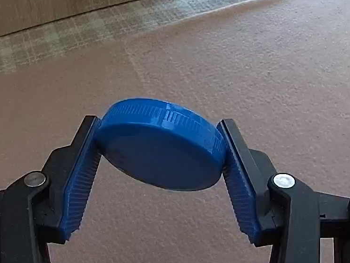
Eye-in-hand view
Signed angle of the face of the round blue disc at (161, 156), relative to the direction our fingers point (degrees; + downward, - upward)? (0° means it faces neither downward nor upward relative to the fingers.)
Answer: 23
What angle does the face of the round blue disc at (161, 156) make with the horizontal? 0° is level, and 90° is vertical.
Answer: 84 degrees
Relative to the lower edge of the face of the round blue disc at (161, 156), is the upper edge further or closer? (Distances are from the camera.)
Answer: Closer
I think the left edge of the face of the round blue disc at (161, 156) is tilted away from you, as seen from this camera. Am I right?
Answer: Yes
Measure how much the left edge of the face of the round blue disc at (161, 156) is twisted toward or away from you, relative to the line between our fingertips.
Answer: 14 degrees away
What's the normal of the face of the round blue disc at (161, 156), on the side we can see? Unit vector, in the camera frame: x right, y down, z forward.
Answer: [-0.20, 0.80, -0.57]
